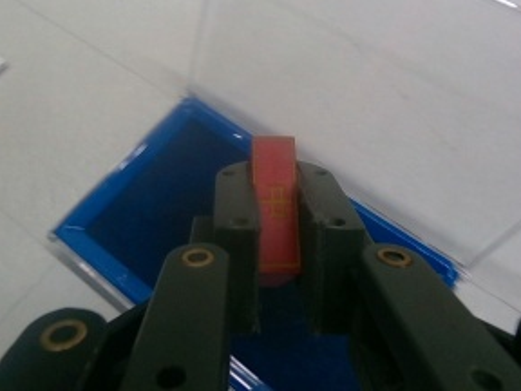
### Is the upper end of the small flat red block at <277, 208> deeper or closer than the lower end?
Deeper

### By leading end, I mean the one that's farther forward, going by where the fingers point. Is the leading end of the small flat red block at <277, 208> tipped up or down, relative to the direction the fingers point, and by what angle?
45 degrees up

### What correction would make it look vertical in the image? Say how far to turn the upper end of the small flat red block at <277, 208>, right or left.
Turn it 3 degrees right

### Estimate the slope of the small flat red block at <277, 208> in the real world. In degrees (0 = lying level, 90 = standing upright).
1 degree

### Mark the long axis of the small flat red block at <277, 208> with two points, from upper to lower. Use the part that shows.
<272, 135> and <281, 283>

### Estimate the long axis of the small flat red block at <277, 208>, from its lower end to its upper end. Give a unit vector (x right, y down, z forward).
[-0.04, -0.92, 0.40]

